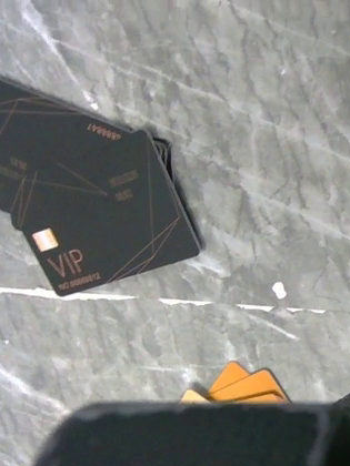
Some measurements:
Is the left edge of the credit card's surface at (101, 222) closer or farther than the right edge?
farther

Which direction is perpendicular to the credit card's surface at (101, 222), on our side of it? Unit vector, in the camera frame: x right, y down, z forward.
[-0.66, 0.23, -0.72]

